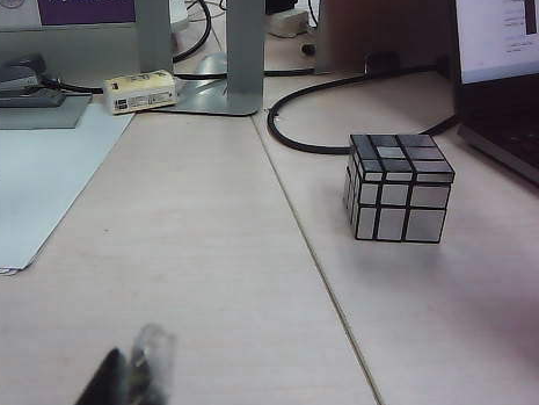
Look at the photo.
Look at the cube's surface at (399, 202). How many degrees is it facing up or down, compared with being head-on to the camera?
Down by 34 deg.
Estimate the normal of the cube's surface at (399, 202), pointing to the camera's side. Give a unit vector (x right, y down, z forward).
x=0.02, y=0.55, z=-0.83
